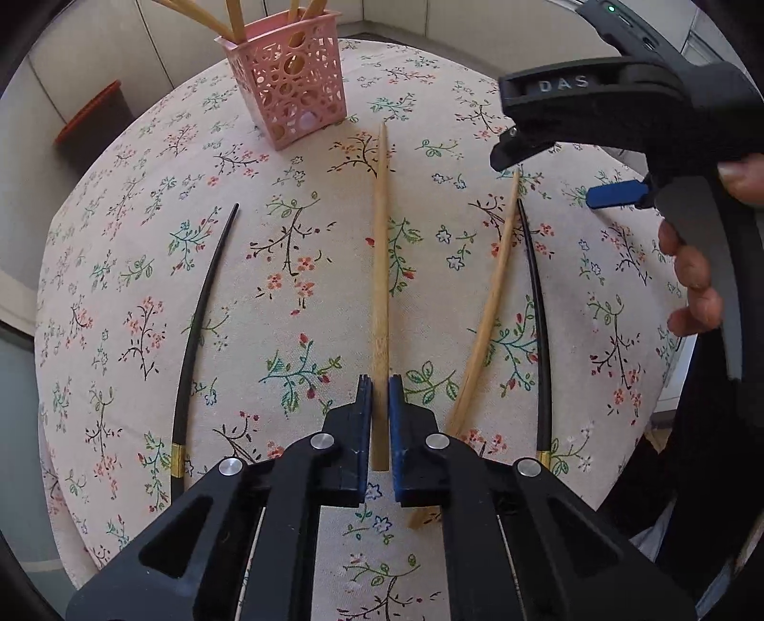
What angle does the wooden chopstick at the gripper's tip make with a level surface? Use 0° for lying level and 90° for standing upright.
4°
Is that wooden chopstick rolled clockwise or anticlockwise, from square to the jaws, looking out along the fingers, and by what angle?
0°
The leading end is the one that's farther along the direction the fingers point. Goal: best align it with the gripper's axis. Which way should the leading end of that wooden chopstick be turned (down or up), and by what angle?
turn it 51° down
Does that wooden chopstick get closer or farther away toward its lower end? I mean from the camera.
closer
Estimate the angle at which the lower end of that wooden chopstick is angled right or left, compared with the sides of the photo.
1° left
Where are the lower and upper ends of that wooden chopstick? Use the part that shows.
[379, 470] and [382, 121]
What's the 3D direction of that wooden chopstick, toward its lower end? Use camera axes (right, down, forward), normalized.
x=-0.01, y=0.91, z=-0.41
